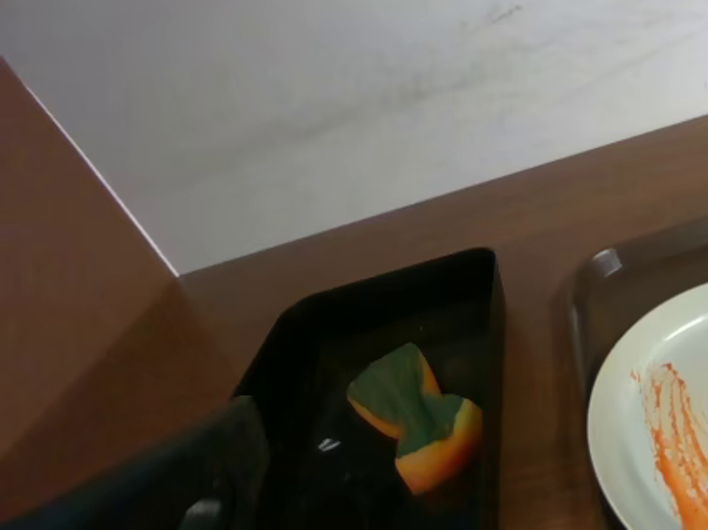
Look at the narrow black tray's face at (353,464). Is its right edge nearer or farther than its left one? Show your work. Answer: Normal (right, down, forward): (-0.46, -0.79, -0.41)
Result: nearer
